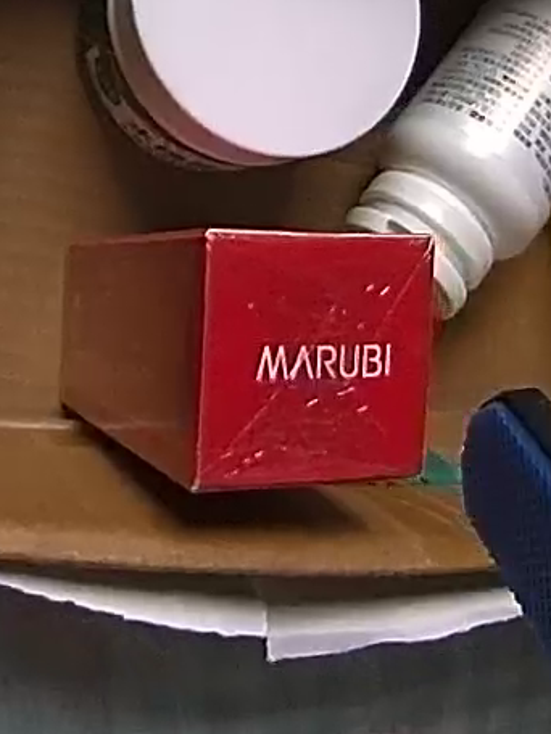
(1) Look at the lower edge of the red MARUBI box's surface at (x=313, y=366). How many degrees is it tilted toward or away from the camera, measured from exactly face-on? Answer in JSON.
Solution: {"direction": "away", "degrees": 7}
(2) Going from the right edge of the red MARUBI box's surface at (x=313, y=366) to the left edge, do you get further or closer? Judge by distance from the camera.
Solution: closer
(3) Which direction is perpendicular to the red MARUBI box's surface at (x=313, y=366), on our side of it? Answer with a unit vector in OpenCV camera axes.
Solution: (0.42, 0.11, -0.90)
